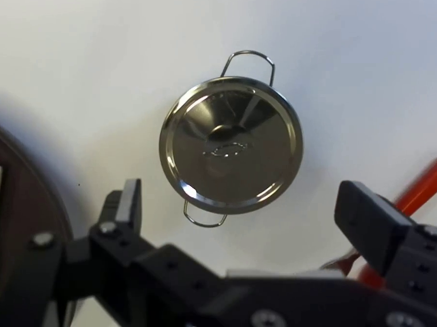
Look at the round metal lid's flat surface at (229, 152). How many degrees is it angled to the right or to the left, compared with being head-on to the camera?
left by 1 degree
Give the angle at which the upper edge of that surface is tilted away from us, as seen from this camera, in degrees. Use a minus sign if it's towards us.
-13
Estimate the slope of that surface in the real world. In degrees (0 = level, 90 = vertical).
4 degrees
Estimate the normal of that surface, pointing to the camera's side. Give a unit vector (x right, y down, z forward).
x=-0.04, y=0.25, z=-0.97
